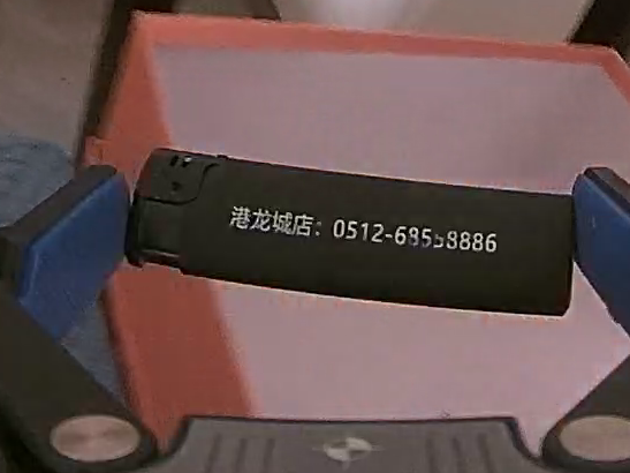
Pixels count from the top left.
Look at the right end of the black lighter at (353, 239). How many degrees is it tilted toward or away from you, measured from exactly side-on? Toward me by 6 deg
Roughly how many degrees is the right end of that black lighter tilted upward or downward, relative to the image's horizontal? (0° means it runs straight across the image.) Downward by 9 deg
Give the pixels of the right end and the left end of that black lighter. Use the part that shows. (573, 269) and (135, 198)
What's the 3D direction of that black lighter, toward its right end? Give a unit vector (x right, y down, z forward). [0.98, 0.17, -0.14]
